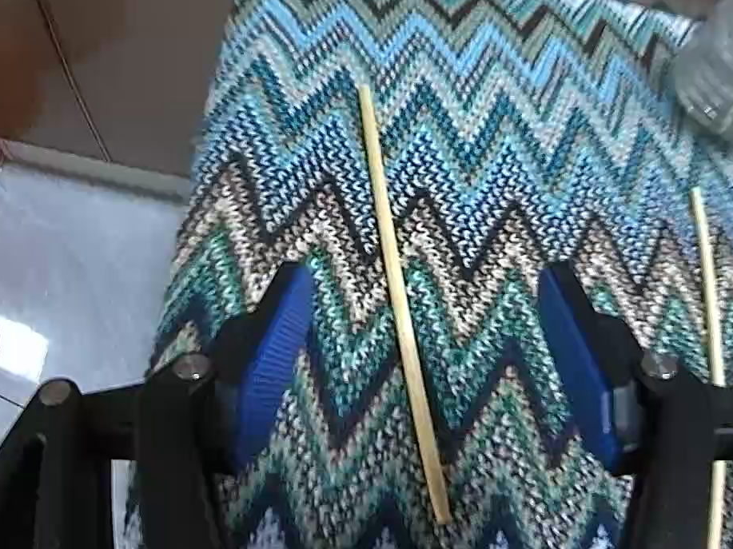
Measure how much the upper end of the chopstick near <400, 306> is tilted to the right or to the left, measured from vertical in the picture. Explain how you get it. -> Ends: upper <362, 84>; lower <445, 524>
Result: 11° left
